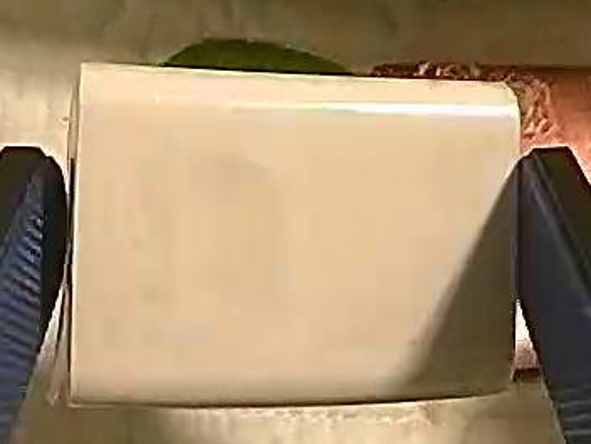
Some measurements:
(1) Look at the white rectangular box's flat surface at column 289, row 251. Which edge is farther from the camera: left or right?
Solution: Right
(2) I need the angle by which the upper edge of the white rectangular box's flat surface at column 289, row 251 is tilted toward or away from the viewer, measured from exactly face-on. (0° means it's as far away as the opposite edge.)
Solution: 7° toward
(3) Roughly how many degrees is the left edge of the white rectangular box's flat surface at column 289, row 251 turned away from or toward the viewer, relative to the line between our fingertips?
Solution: 9° toward
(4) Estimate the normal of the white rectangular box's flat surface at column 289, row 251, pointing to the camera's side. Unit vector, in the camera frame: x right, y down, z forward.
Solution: (0.18, 0.09, -0.98)
